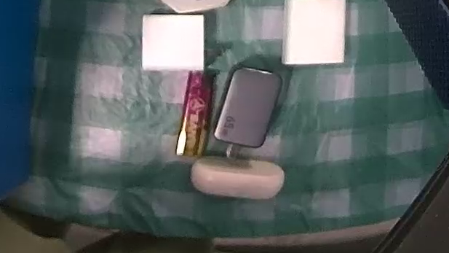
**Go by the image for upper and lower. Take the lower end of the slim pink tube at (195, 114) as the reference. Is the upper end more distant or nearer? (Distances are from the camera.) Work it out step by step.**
Ends: upper (201, 71); lower (189, 157)
Axis, lower to upper (right, down, forward): [0.10, -0.98, -0.19]
Result: nearer

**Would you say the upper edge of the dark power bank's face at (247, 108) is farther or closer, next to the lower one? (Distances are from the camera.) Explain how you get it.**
Normal (right, down, forward): [0.02, 0.22, -0.98]
Result: closer

